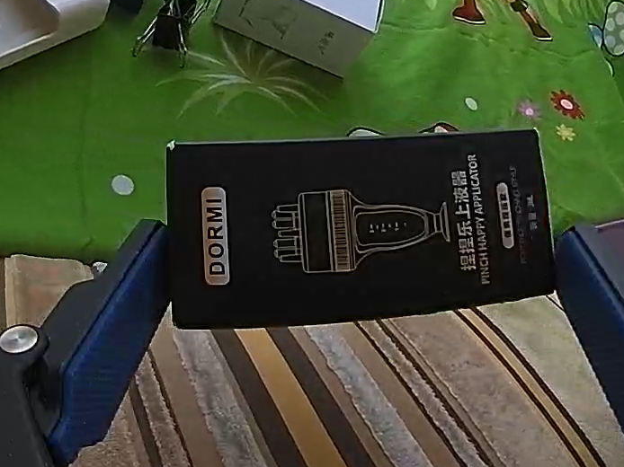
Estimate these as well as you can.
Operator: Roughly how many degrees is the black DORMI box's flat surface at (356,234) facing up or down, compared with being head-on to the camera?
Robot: up by 3 deg
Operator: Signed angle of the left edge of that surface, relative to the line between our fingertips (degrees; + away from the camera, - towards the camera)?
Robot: -7
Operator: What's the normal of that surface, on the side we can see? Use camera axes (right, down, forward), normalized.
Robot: (0.05, -0.05, -1.00)
